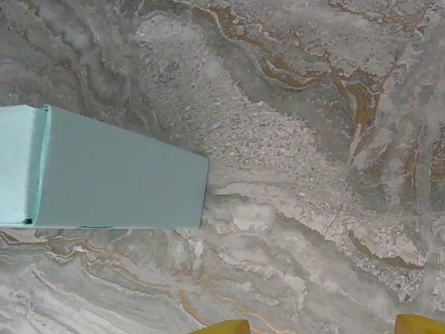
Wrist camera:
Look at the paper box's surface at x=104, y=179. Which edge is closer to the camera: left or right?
the left edge
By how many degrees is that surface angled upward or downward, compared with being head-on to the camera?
2 degrees downward
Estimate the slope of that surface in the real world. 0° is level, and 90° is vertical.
87 degrees
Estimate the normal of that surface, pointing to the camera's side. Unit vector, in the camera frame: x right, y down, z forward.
(0.85, 0.02, -0.52)
